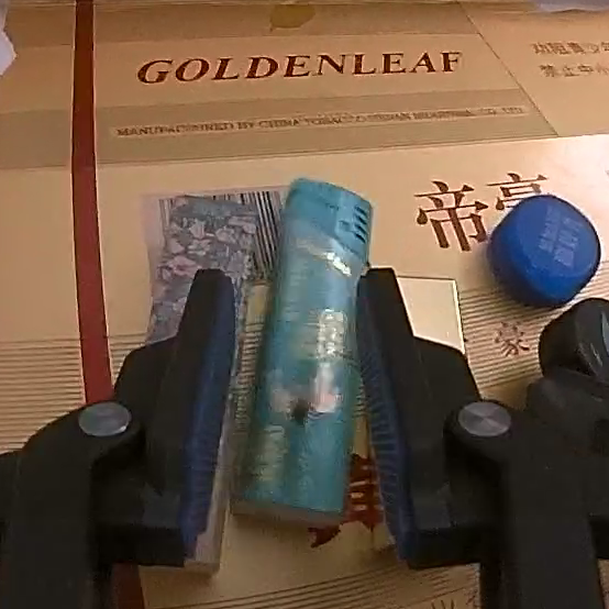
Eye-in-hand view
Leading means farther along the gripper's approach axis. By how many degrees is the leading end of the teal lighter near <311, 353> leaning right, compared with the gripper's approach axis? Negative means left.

10

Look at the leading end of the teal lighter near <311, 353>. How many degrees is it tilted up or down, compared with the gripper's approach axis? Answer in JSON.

{"direction": "up", "degrees": 32}

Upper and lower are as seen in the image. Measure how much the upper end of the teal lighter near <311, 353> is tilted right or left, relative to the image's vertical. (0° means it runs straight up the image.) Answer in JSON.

{"direction": "right", "degrees": 9}

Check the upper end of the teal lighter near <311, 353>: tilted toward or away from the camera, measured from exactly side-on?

away

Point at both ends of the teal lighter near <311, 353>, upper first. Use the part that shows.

<335, 183> and <284, 521>

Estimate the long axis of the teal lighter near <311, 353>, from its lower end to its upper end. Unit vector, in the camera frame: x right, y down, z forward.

(0.14, -0.88, 0.44)

